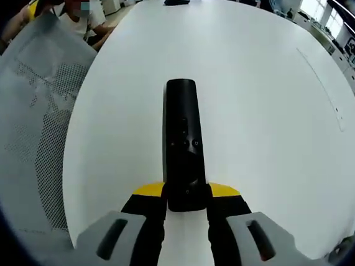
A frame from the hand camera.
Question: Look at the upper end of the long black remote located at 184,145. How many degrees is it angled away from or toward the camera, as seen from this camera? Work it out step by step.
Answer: Ends: upper 180,79; lower 188,211
Axis, lower to upper (right, down, forward): [-0.04, -0.95, 0.32]
Result: 17 degrees away

